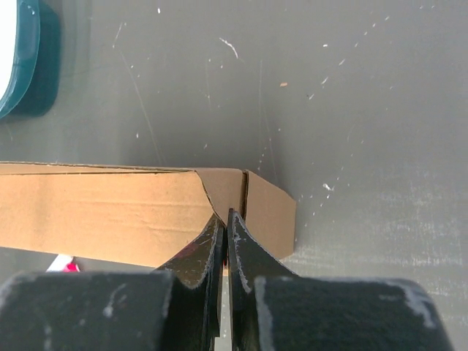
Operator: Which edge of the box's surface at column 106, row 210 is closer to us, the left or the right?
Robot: the right edge
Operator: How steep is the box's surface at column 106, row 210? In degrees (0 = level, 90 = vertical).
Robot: 4°
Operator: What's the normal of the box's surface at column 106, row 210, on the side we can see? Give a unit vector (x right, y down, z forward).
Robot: (-0.33, -0.14, -0.93)
